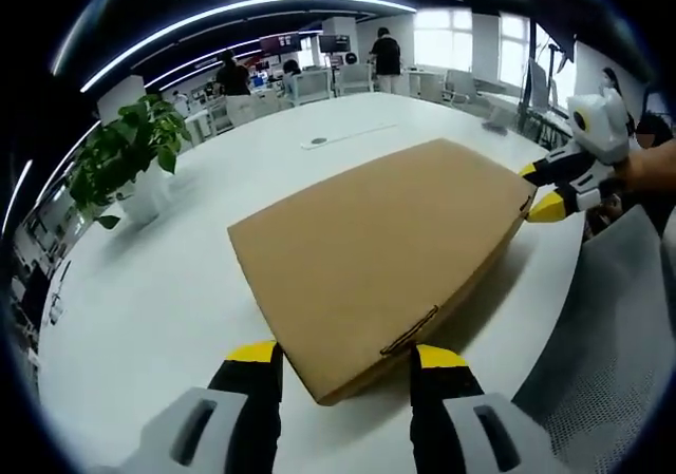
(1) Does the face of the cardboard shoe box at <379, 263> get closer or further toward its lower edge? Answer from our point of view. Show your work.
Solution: Normal (right, down, forward): x=-0.11, y=-0.67, z=-0.74
Result: closer
